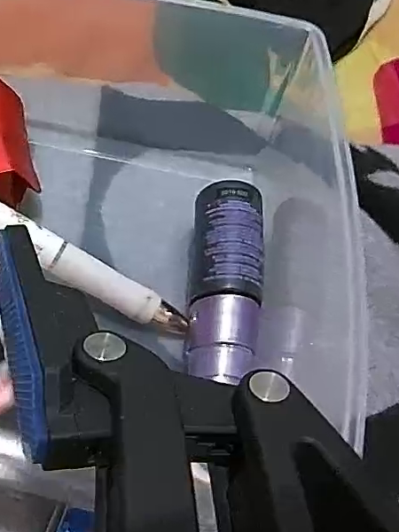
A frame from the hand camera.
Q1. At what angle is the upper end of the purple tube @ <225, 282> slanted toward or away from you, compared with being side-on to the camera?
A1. away by 21°

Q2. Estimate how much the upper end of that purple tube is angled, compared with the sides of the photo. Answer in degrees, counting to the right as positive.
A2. 3

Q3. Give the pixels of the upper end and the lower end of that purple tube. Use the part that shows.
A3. <228, 180> and <216, 383>

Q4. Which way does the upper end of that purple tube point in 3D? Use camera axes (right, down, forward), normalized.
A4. [0.04, -0.92, 0.38]

